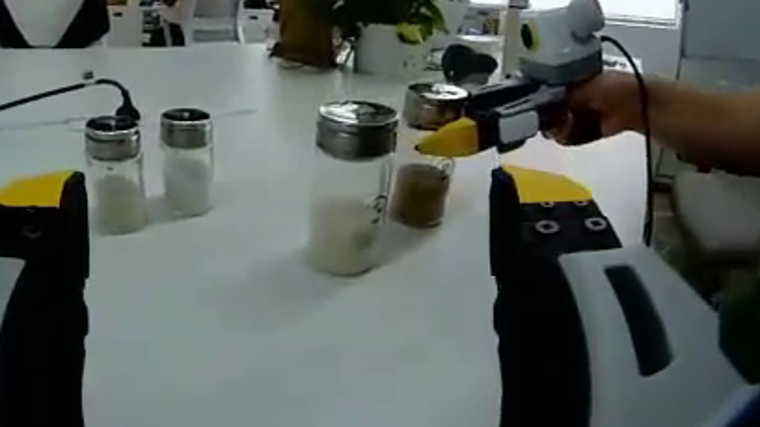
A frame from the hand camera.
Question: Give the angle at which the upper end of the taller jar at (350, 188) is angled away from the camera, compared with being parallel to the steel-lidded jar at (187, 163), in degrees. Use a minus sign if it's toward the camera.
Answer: -2

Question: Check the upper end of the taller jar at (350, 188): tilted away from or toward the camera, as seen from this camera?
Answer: Toward the camera

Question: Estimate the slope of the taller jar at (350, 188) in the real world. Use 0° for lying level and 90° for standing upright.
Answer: 90°

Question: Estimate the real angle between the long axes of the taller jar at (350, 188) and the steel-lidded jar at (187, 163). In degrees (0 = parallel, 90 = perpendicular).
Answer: 2°

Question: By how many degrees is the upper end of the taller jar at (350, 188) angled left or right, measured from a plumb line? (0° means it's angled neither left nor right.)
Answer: 0°

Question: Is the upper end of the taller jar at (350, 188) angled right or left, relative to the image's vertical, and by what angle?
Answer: Right by 8°

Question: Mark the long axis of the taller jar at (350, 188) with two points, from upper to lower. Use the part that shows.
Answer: (361, 101) and (337, 274)

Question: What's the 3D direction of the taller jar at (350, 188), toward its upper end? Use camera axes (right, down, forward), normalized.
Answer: (0.13, -0.85, -0.51)

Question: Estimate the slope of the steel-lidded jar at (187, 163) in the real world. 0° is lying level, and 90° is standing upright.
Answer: 88°

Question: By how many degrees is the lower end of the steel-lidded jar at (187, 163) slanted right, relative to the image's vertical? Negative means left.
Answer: 1

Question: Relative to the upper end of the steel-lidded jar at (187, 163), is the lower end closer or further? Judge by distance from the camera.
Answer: Further

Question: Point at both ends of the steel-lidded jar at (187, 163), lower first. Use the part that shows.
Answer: (188, 217) and (187, 108)

